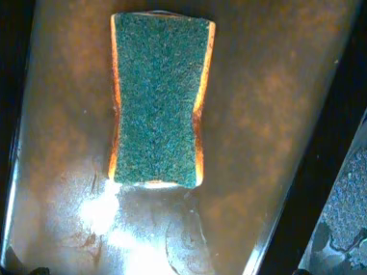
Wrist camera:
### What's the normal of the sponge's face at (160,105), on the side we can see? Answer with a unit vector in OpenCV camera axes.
x=0.08, y=0.17, z=-0.98

